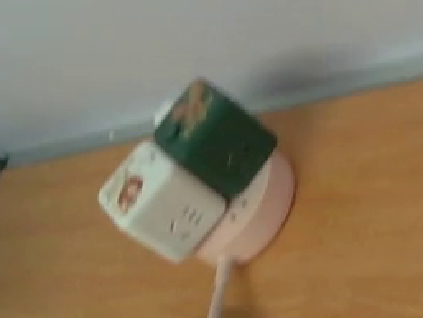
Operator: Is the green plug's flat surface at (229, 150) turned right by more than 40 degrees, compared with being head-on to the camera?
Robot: nope
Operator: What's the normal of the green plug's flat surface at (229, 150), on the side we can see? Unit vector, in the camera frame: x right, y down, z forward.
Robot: [0.35, 0.36, -0.87]
